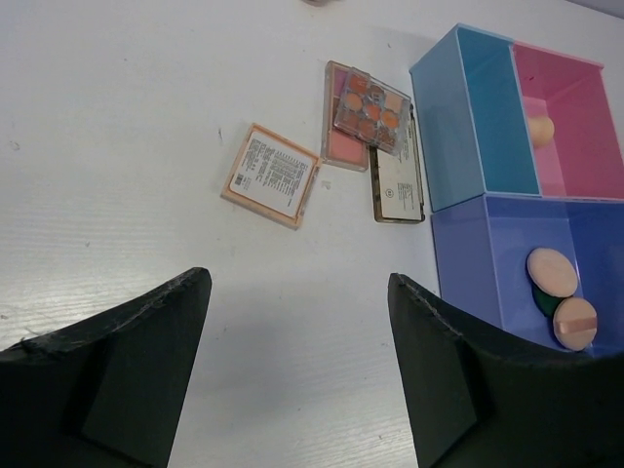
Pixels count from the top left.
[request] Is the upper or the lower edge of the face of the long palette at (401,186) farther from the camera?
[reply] Upper
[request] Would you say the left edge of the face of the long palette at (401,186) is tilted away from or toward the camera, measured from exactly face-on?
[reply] Toward
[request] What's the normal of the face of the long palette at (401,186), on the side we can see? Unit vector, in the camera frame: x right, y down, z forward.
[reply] [0.39, -0.20, -0.90]
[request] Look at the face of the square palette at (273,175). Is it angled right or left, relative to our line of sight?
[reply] Right
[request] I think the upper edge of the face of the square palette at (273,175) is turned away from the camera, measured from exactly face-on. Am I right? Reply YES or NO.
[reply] YES
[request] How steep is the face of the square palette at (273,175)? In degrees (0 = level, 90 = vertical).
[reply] 1°
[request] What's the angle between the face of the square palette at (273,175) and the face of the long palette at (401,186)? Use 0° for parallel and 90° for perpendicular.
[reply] 1°
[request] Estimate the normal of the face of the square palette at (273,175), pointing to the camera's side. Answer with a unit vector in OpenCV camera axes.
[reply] [0.40, -0.19, -0.90]
